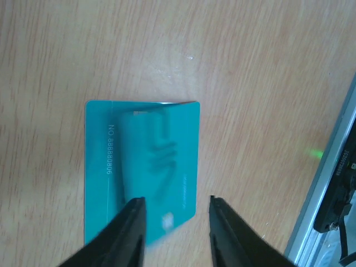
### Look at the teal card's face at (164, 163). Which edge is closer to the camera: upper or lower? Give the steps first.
Normal (right, down, forward): [0.53, 0.28, -0.80]
Result: Upper.

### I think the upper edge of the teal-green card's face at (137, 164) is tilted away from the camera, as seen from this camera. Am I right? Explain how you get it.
Normal (right, down, forward): [0.52, 0.28, -0.81]
Result: No.

